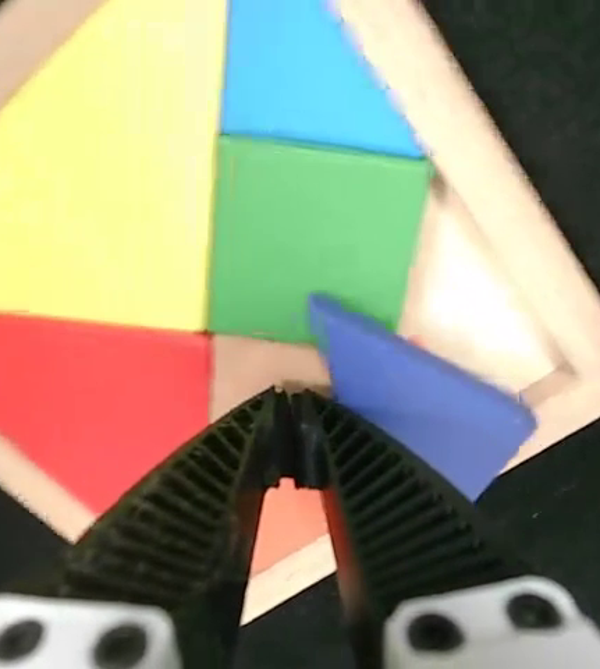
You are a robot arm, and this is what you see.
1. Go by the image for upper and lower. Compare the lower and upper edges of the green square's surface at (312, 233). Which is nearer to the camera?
The upper edge
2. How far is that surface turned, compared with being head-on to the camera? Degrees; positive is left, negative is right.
3
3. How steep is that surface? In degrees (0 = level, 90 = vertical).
2°
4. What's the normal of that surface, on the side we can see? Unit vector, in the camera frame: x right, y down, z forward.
(-0.06, 0.42, -0.90)
